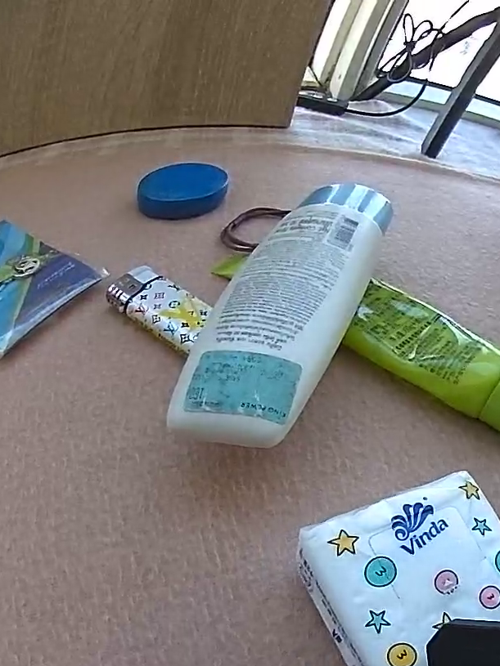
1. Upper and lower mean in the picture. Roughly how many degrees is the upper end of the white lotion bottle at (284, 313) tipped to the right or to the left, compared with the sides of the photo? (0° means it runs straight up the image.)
Right by 29 degrees
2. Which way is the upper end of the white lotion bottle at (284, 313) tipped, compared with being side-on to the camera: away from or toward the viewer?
Away
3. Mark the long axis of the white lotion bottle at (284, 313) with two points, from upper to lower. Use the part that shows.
(365, 184) and (218, 451)
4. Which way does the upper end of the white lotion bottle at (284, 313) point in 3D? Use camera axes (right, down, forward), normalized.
(0.36, -0.67, 0.65)
